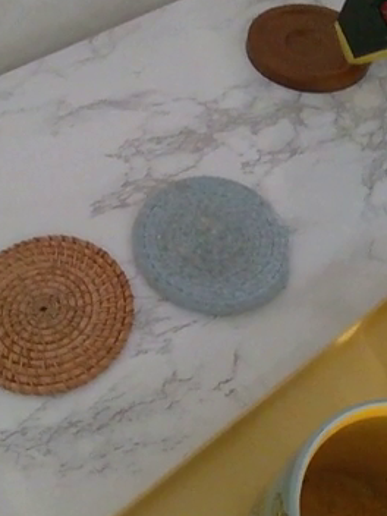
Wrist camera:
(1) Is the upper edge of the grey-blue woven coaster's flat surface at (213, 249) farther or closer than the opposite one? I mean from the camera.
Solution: farther
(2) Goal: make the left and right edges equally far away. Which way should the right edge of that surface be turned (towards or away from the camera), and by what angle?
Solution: turn it 7° towards the camera
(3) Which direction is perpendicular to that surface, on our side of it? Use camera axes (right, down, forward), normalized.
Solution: x=0.08, y=-0.53, z=-0.84
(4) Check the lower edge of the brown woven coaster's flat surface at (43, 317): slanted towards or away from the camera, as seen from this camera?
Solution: towards the camera
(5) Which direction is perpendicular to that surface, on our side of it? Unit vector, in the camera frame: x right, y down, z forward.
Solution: x=0.08, y=-0.52, z=-0.85
